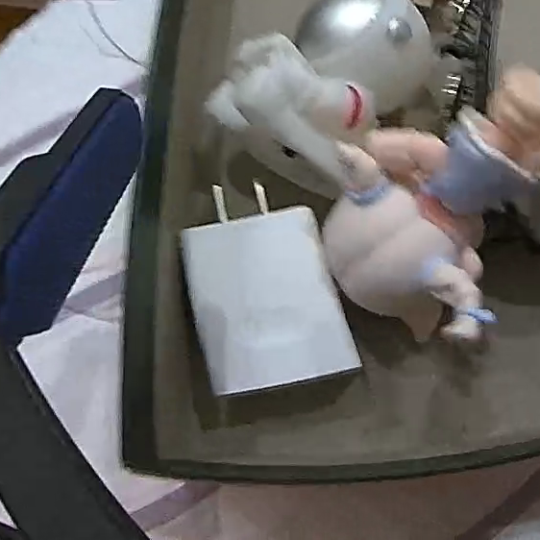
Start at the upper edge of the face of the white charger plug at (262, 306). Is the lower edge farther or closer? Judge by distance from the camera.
closer
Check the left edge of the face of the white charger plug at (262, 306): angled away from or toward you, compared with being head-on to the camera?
away from me
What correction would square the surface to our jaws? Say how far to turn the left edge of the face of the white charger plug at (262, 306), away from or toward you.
turn it away from me by 1°
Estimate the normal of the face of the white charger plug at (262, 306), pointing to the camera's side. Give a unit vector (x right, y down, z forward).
[-0.13, -0.22, -0.97]
